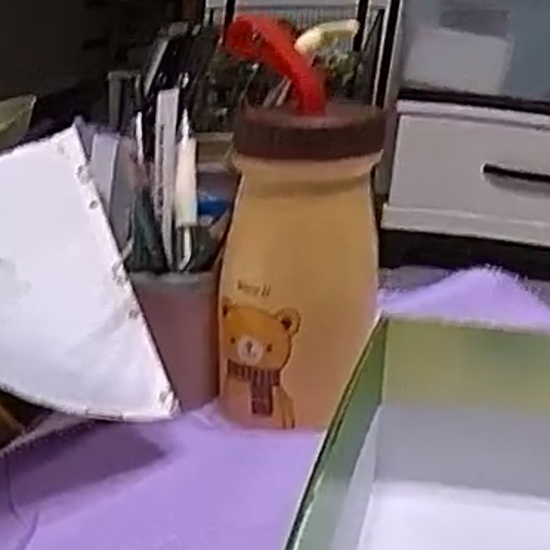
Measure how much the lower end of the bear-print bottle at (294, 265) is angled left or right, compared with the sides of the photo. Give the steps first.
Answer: Ends: lower (288, 428); upper (308, 103)
Result: Left by 4 degrees.
